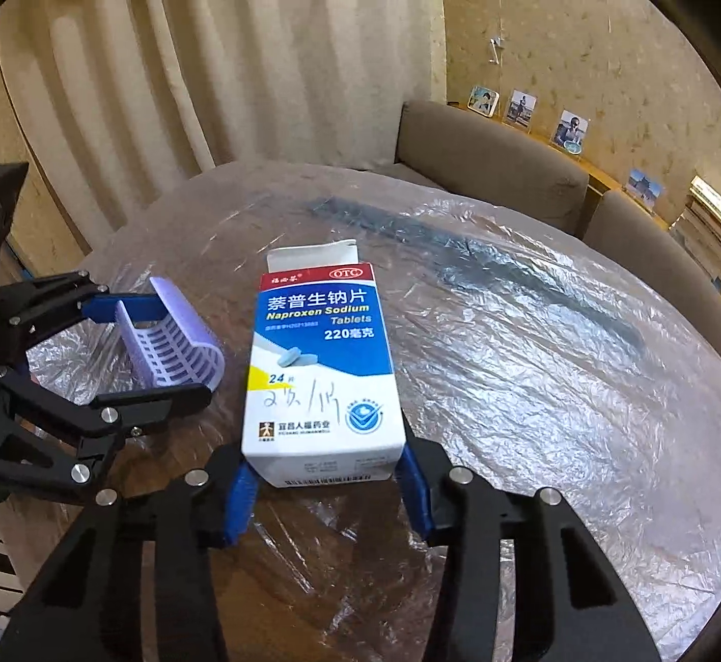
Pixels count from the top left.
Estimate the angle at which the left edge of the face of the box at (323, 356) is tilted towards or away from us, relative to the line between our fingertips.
away from us by 9°

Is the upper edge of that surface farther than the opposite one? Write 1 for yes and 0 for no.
1

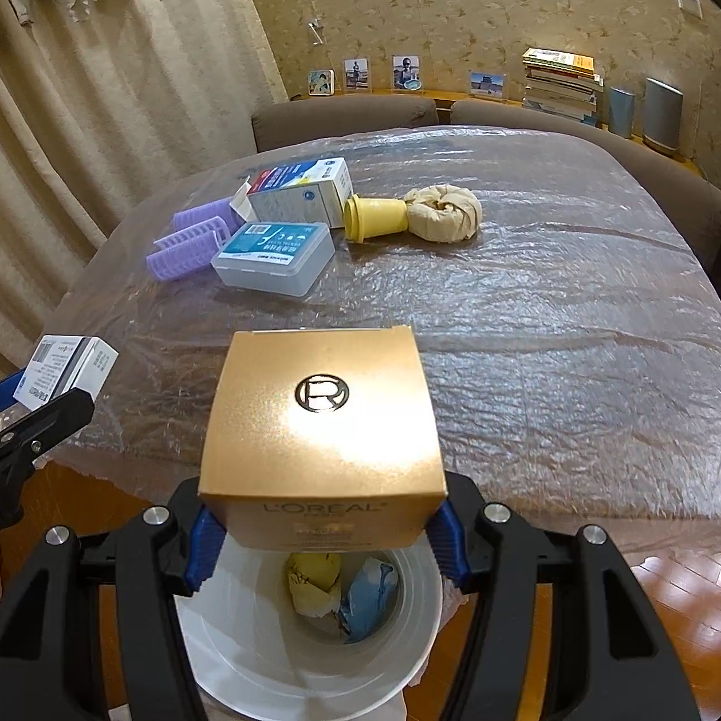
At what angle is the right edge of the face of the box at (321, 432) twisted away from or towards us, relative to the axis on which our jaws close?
towards us by 2°

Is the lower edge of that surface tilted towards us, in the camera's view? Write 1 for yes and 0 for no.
1

